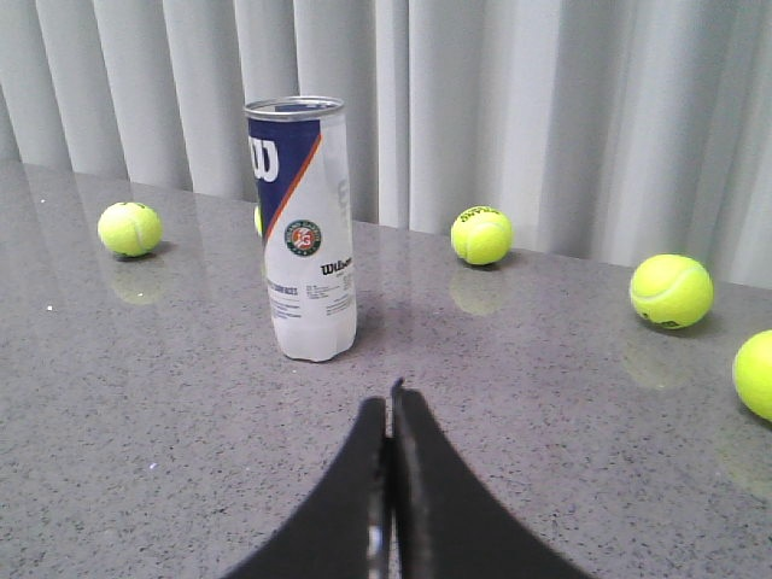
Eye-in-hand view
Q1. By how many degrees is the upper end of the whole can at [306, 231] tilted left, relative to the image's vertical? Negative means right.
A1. 4

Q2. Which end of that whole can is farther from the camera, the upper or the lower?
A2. The lower end

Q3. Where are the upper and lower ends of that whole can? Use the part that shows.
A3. [296, 96] and [316, 361]

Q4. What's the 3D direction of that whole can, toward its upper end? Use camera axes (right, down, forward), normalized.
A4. [-0.01, -0.88, -0.48]

